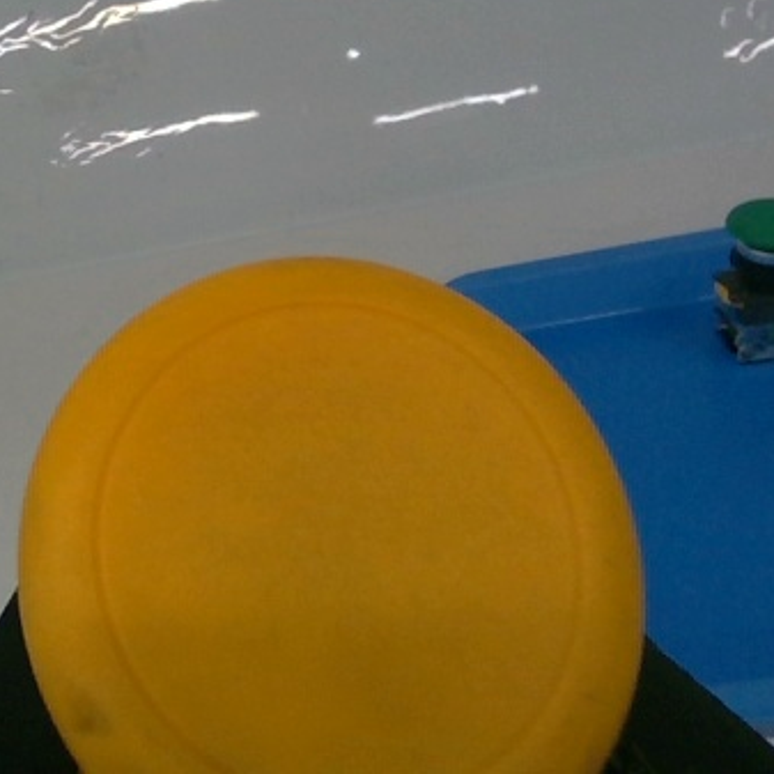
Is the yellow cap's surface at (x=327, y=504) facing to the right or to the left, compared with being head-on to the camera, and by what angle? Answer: To the right by 4°.
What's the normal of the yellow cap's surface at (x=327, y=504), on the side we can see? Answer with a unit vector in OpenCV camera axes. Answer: x=0.14, y=-0.11, z=-0.98
